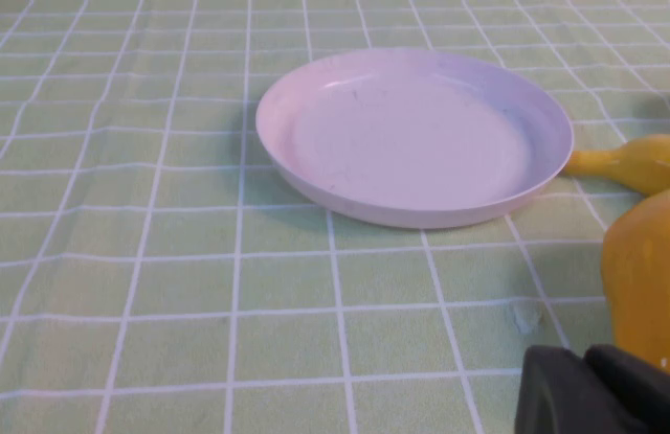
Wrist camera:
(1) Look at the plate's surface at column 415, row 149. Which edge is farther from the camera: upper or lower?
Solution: the upper edge
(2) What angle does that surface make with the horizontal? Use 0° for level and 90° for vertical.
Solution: 2 deg
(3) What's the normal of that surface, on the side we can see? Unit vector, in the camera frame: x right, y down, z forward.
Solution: (0.01, -0.77, -0.64)
